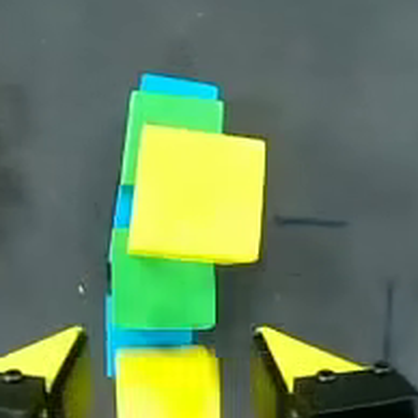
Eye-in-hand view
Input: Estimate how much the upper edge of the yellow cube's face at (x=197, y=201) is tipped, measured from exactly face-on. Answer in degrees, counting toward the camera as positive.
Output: -10
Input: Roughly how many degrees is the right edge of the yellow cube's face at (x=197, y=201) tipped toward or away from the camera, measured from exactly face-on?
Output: 8° away
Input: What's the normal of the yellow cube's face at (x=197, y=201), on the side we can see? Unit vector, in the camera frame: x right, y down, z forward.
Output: (0.16, -0.15, -0.97)
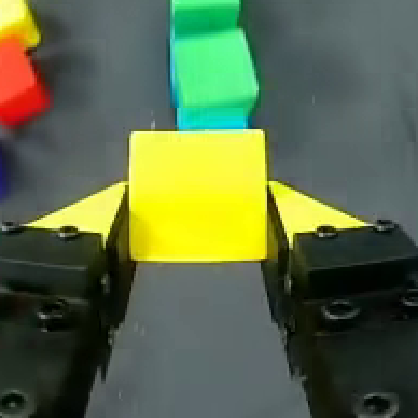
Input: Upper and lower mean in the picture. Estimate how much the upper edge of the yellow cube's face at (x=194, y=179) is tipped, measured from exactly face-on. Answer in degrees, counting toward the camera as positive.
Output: -25
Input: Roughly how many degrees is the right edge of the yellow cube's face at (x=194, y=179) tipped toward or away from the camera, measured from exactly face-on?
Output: 3° toward
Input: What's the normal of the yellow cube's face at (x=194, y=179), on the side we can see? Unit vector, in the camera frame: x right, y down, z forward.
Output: (-0.02, -0.36, -0.93)
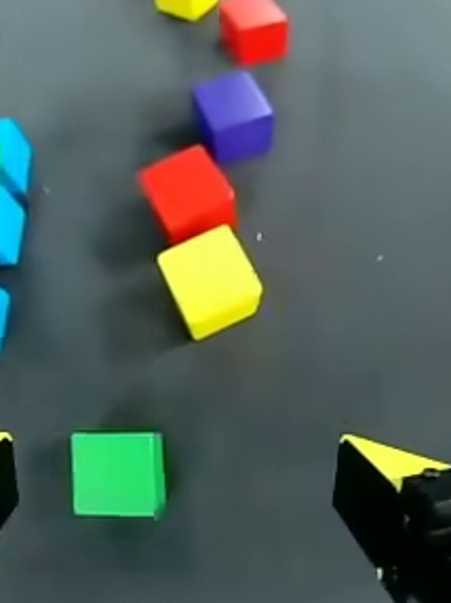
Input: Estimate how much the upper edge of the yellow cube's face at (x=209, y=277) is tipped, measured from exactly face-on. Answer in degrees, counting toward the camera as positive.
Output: -19
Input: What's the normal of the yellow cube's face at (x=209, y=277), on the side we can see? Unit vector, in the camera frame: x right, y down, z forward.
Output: (-0.01, -0.27, -0.96)
